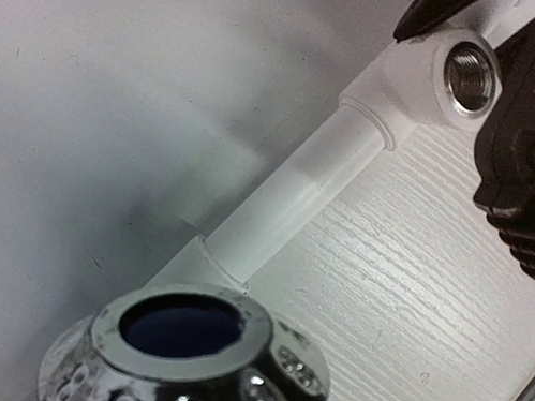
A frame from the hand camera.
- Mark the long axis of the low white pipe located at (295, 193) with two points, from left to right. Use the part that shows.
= (221, 265) and (369, 119)
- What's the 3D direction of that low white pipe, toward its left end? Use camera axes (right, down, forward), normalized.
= (-0.71, 0.70, 0.05)
